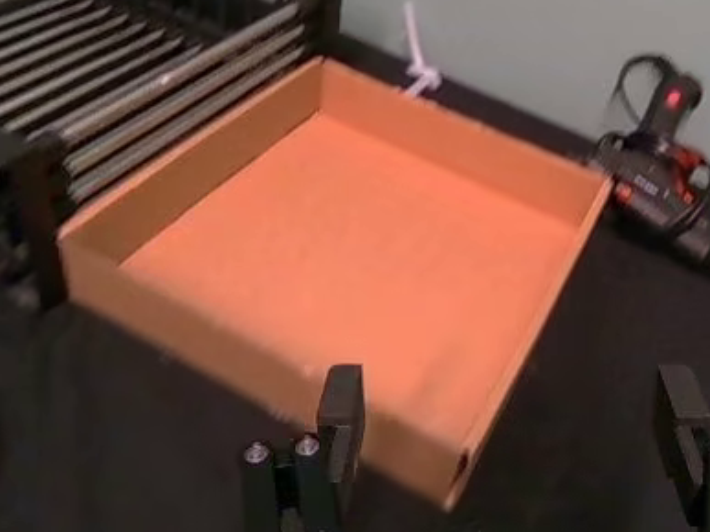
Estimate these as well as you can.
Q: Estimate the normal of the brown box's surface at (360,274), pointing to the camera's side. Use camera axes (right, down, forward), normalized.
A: x=0.09, y=-0.70, z=-0.71
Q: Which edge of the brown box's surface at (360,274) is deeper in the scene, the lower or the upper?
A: Upper.
